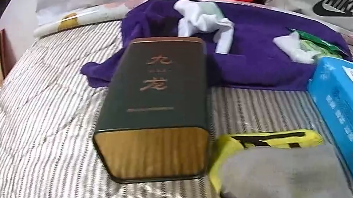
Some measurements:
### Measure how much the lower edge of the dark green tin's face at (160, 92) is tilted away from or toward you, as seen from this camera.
Toward by 51°

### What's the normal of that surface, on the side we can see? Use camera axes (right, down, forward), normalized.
(-0.02, -0.75, -0.66)

